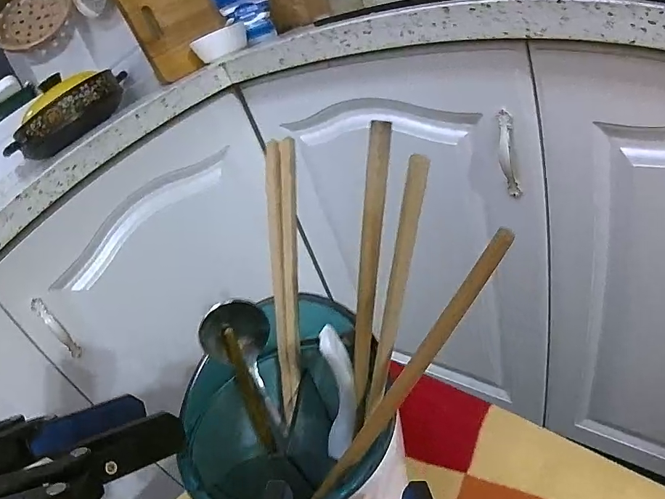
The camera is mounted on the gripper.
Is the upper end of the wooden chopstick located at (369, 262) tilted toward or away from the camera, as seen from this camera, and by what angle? Toward the camera by 20°.
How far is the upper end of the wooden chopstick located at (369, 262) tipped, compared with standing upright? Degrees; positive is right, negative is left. 23
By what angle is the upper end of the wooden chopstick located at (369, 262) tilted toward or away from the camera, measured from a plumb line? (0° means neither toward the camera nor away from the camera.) Away from the camera by 12°.
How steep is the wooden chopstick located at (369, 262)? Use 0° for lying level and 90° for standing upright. 64°.
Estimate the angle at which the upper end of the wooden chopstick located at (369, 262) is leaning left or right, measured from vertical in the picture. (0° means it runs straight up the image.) Right by 5°.
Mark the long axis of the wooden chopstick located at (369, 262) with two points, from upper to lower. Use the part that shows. (380, 121) and (356, 404)
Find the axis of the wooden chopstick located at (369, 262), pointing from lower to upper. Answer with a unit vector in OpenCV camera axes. x=0.05, y=-0.96, z=-0.28
